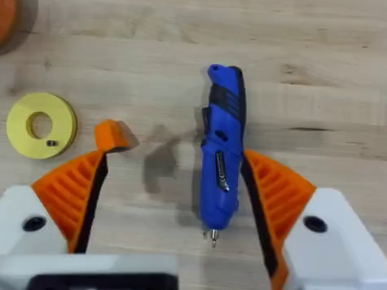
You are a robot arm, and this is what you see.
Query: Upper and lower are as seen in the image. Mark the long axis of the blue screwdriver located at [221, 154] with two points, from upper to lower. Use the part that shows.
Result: [229, 64] and [214, 246]
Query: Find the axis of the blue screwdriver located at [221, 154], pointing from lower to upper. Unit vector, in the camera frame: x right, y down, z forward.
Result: [0.09, -1.00, 0.03]
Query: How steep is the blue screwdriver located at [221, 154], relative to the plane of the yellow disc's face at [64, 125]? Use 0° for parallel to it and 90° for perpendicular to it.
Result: 2°.
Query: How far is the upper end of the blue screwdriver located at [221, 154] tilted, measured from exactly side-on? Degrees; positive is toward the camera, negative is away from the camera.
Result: -1
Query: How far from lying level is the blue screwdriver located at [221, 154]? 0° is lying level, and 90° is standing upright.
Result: 2°.
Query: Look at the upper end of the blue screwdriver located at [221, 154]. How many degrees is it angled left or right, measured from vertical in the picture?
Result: Right by 5°.
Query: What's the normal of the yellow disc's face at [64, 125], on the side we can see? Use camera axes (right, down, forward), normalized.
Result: [0.05, 0.01, -1.00]
